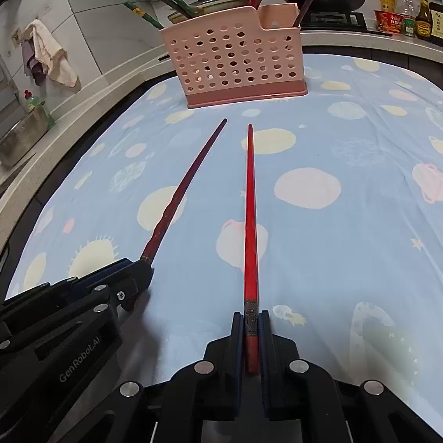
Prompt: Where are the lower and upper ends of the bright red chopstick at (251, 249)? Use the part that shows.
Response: (251, 375) and (250, 124)

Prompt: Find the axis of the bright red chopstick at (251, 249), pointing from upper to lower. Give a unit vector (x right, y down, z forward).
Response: [-0.07, 0.74, -0.67]

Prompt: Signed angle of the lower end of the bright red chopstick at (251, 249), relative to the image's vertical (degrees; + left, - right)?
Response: 0

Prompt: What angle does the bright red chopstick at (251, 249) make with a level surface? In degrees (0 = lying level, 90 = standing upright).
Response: 2 degrees.

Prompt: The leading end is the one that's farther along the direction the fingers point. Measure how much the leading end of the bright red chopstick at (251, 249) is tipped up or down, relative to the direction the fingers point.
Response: 42 degrees up.

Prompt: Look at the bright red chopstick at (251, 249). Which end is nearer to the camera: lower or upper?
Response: Lower.

